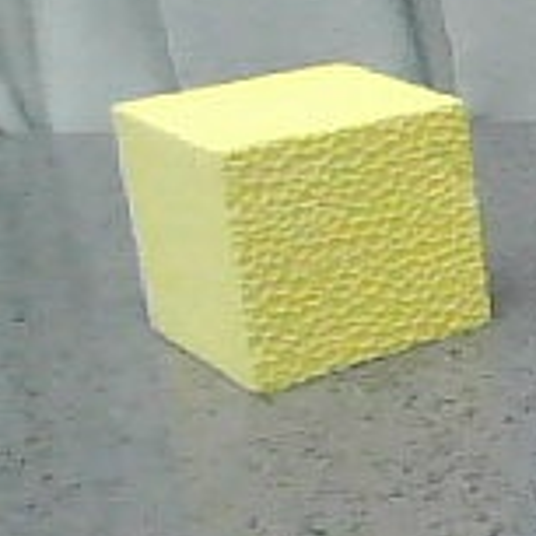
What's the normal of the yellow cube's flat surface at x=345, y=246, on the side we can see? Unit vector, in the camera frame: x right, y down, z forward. x=0.38, y=0.25, z=-0.89
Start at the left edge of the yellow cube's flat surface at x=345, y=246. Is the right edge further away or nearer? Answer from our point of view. further away
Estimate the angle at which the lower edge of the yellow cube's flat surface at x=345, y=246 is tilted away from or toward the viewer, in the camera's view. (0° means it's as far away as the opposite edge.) 15 degrees away
